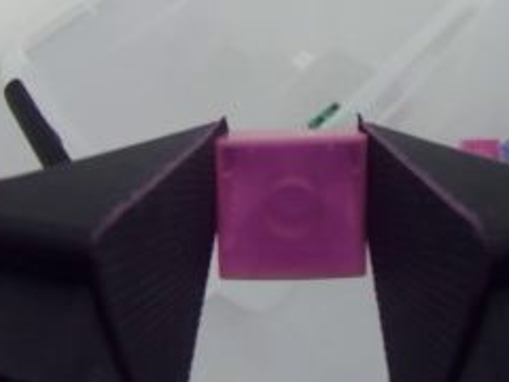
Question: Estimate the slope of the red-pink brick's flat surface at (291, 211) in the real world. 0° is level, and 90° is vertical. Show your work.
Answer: Normal (right, down, forward): x=-0.10, y=0.30, z=-0.95
Up: x=-0.20, y=-0.47, z=-0.86
Result: 46°

